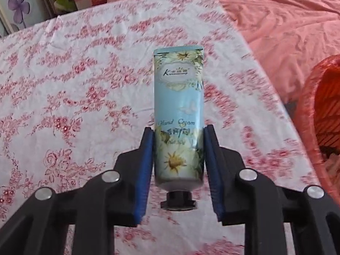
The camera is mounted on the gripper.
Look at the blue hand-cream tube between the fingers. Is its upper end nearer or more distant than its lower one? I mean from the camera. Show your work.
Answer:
Ends: upper column 178, row 45; lower column 179, row 192
Axis, lower to upper (right, down, forward): [0.01, -0.94, 0.33]
Result: More distant.
